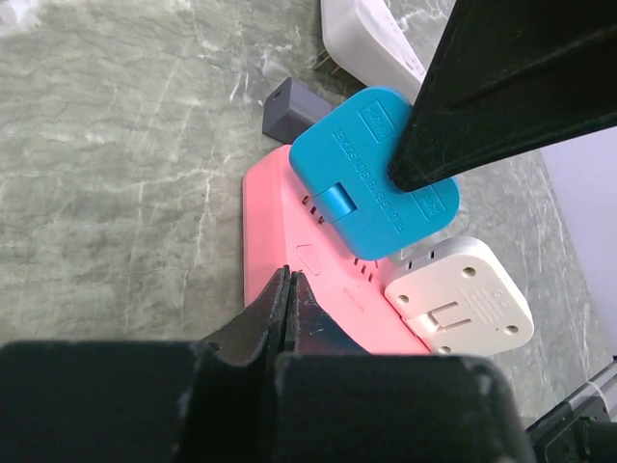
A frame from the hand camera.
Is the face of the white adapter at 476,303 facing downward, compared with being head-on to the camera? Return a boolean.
true
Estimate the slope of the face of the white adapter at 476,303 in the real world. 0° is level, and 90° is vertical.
78°
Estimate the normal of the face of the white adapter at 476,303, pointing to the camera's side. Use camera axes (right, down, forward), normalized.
x=-0.32, y=0.51, z=-0.80
